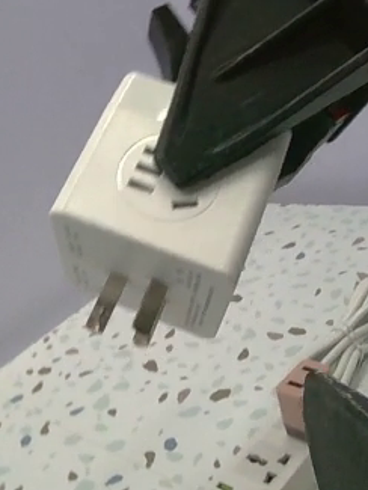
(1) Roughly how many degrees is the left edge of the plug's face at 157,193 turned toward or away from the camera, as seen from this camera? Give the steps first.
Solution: Normal (right, down, forward): [0.06, -0.47, -0.88]
Result: toward by 1°
